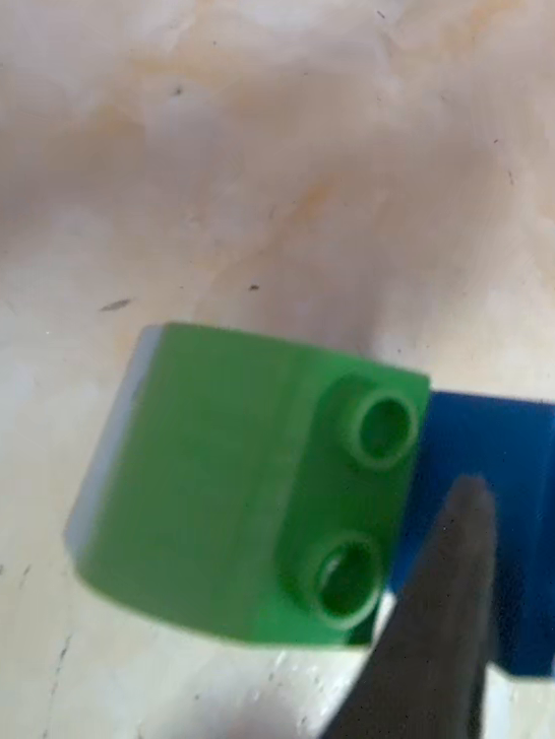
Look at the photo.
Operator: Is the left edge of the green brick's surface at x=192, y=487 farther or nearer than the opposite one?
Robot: Farther.
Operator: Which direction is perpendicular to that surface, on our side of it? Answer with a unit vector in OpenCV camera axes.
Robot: [-0.64, -0.12, -0.76]
